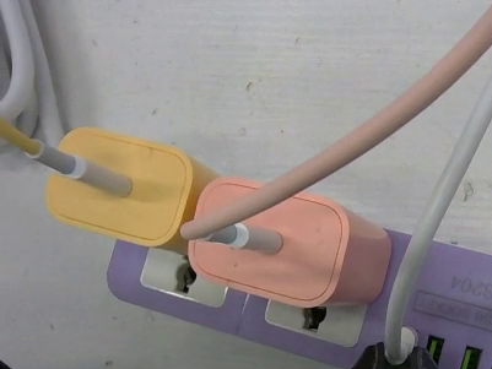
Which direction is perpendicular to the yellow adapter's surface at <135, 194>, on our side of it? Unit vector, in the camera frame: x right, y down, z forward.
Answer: (-0.44, -0.21, -0.87)
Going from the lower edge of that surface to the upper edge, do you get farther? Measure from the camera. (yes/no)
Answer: Yes.
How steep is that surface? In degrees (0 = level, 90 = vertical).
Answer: 1 deg.
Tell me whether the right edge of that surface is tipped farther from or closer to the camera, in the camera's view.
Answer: Closer.
